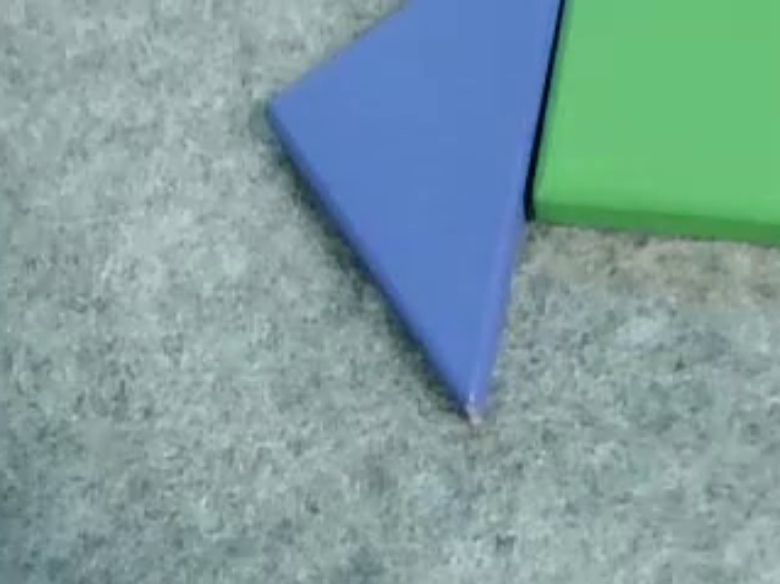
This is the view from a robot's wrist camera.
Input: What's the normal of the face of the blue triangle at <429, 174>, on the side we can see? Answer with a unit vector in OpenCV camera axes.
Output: (-0.18, -0.35, -0.92)
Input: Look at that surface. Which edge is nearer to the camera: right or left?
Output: Right.
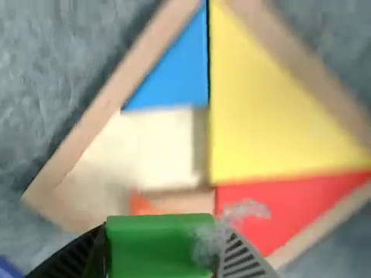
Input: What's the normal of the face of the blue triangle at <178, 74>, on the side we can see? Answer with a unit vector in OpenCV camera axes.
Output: (0.10, 0.33, -0.94)
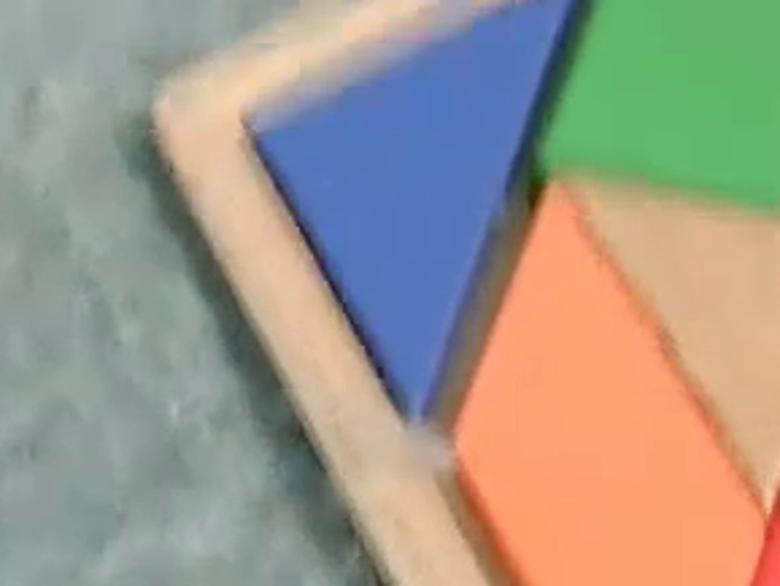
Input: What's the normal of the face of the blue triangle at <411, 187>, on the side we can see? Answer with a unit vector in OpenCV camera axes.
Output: (-0.06, -0.51, -0.86)
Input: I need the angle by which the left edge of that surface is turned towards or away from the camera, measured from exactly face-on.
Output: 4 degrees away.
